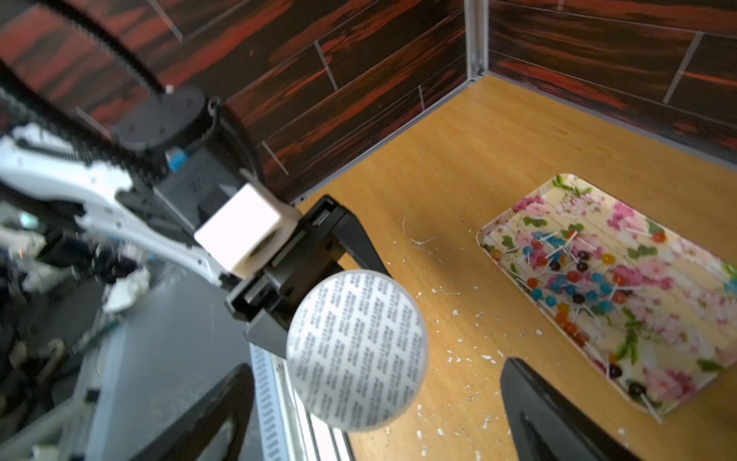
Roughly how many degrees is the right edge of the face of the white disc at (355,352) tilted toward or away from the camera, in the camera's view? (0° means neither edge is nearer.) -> Toward the camera by 5 degrees.
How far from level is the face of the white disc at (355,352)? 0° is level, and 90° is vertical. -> 27 degrees.
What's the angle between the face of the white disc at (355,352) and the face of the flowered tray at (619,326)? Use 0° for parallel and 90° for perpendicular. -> 27 degrees.
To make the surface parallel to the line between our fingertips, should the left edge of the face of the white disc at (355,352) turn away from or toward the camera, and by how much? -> Turn it toward the camera by 1 degree.
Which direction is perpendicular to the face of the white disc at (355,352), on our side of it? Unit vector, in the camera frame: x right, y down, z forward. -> x=-0.05, y=-0.27, z=-0.96
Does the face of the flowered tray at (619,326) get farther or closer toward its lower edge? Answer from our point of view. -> Closer.
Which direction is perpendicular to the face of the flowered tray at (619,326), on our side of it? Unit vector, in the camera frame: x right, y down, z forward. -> x=-0.36, y=-0.55, z=-0.75
